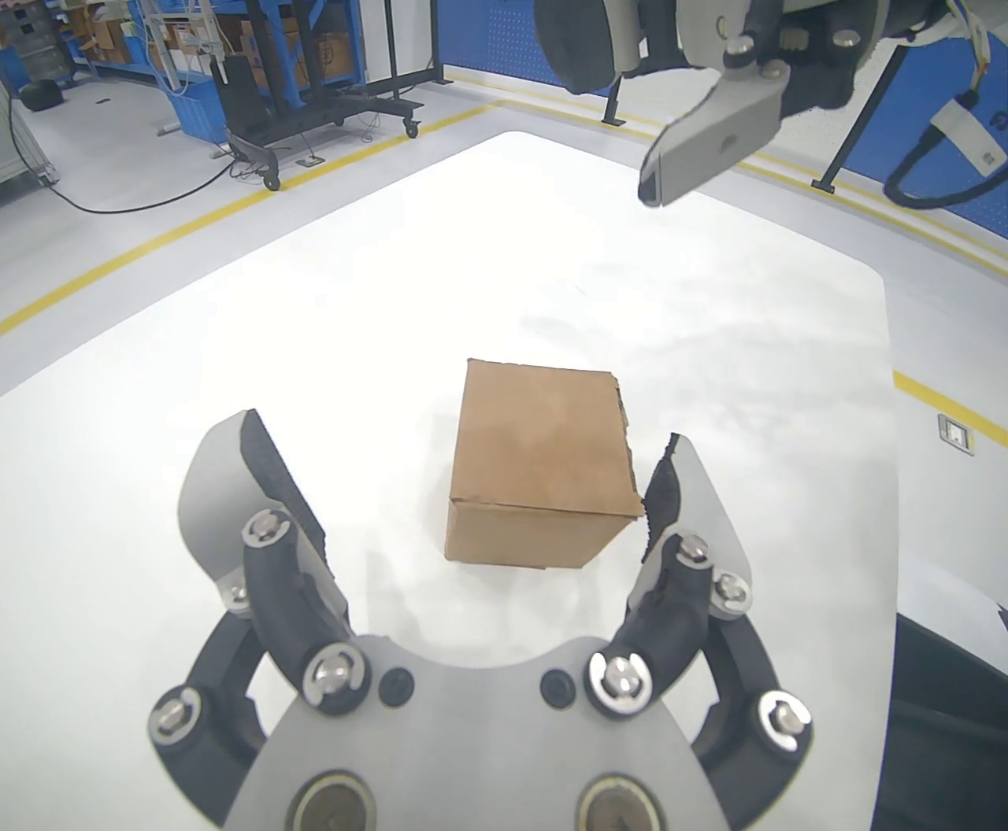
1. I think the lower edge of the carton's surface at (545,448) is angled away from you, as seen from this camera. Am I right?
no
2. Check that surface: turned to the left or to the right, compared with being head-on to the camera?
to the right
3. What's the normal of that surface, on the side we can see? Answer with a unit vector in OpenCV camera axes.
[0.12, -0.60, -0.79]
